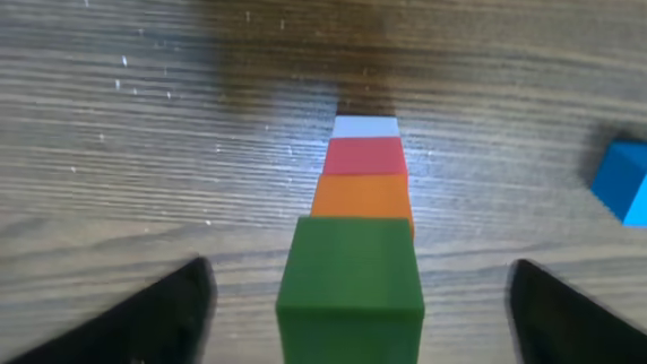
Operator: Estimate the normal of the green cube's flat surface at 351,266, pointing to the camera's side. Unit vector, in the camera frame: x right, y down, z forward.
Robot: x=-0.05, y=-0.86, z=-0.50
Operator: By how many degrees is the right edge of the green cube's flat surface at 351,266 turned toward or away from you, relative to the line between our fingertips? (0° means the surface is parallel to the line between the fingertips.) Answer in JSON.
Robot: {"direction": "toward", "degrees": 1}
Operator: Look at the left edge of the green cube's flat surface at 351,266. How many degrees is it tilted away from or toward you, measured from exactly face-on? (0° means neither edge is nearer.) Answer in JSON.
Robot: {"direction": "away", "degrees": 2}
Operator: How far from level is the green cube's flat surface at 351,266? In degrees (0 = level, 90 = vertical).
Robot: 90 degrees
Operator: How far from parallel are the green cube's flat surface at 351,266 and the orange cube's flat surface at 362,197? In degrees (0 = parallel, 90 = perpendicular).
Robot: 2 degrees
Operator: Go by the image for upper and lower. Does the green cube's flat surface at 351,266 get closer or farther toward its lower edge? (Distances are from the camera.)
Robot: closer
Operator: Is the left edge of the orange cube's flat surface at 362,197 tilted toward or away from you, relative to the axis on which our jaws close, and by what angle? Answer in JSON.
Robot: {"direction": "none", "degrees": 0}
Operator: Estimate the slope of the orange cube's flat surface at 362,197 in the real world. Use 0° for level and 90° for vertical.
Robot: 88 degrees
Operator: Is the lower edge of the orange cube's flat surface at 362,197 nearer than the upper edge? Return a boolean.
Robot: true
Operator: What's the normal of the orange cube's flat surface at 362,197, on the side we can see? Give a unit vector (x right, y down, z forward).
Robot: x=-0.04, y=-0.84, z=-0.53
